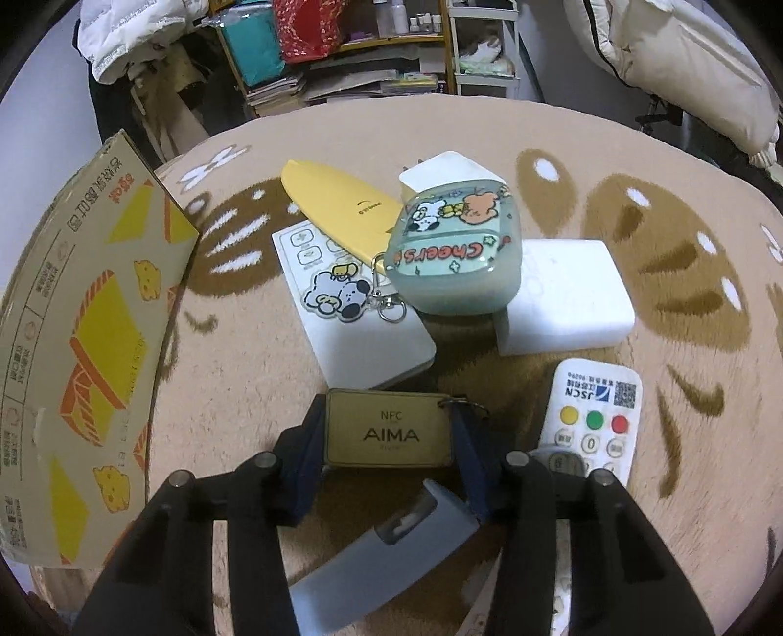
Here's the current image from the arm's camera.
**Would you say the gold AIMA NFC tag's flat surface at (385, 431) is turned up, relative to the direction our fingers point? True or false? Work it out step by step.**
Normal (right, down, forward): x=0.13, y=-0.37, z=-0.92
Fingers: x=0.00, y=-0.23, z=0.97
Result: True

